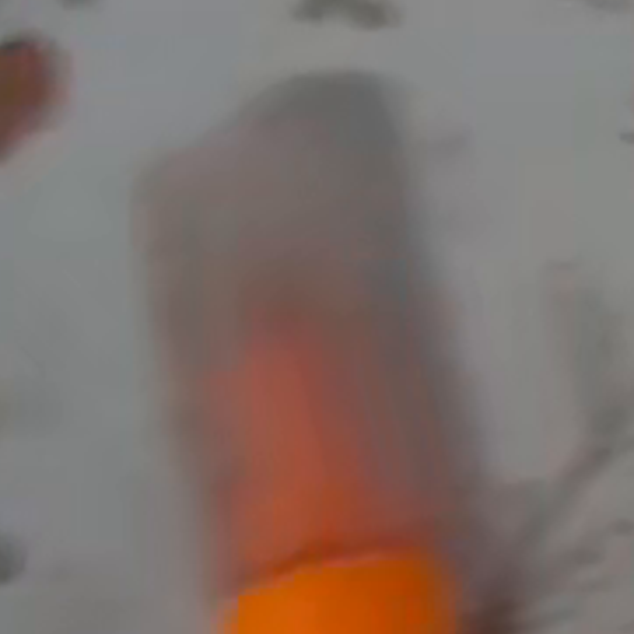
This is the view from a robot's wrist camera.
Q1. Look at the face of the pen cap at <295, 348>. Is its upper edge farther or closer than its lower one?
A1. farther

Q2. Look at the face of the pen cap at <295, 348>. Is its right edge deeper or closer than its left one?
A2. closer

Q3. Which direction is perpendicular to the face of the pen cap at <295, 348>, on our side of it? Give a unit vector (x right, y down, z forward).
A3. x=-0.38, y=-0.29, z=-0.88

